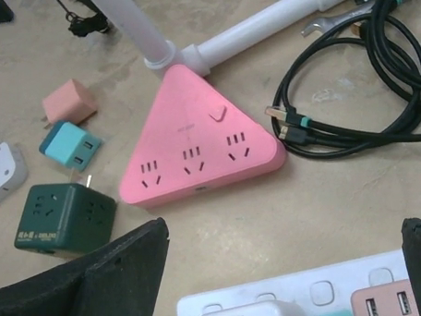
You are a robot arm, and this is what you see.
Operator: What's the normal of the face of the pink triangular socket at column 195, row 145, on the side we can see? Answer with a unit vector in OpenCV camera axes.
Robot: (-0.41, -0.19, -0.89)
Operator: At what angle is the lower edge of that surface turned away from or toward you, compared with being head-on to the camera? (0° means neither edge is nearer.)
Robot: Toward me by 14 deg.
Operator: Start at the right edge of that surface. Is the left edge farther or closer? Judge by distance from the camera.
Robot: Farther.
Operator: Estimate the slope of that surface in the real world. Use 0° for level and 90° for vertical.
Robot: 12 deg.
